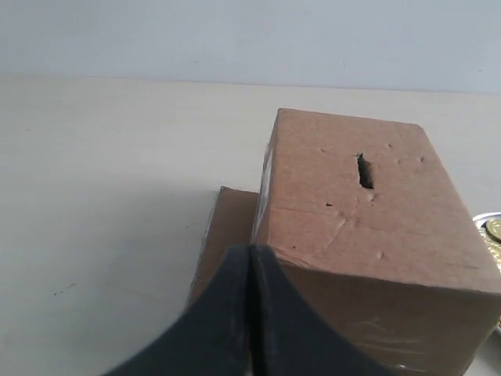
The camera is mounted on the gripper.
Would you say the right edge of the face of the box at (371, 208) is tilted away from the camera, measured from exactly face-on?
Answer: Yes
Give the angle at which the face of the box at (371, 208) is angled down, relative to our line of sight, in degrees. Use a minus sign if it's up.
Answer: -51
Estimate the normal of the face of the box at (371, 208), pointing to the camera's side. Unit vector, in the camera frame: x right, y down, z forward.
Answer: [0.09, -0.78, -0.62]
